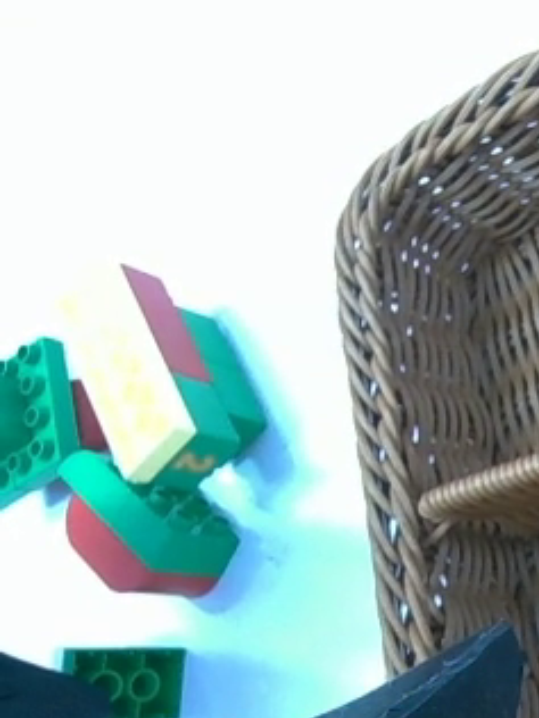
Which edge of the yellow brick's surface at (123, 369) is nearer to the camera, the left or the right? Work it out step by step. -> Normal (right, down, forward): (-0.70, -0.30, -0.65)
Result: Right
